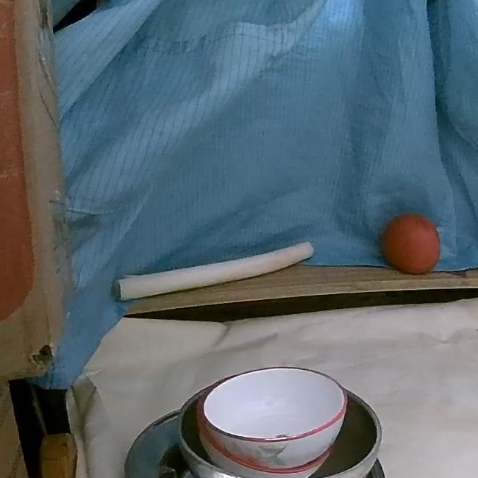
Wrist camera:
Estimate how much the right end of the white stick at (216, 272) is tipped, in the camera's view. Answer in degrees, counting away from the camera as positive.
28
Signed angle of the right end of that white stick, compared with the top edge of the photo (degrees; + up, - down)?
11
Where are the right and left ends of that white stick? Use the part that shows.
(314, 255) and (119, 293)
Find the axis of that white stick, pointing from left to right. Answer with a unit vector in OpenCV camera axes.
x=0.86, y=-0.14, z=0.50
